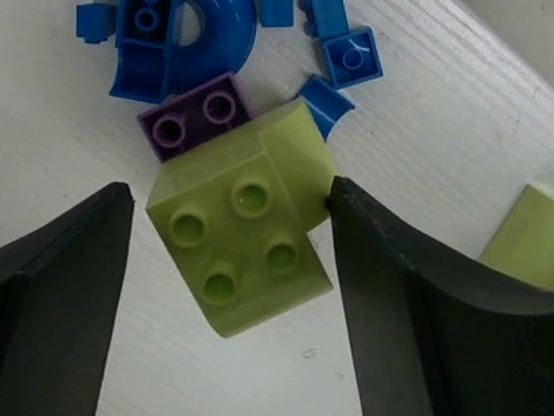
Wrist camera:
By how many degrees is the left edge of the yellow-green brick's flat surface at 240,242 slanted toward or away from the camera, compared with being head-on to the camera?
0°
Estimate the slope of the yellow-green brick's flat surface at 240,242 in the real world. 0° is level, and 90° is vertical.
6°
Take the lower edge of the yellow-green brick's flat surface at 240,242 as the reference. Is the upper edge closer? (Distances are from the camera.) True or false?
true
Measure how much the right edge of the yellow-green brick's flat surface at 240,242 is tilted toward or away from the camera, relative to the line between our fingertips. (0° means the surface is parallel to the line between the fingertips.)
away from the camera by 2°
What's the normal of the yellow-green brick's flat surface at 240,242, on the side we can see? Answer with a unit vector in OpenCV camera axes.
x=0.07, y=0.31, z=-0.95
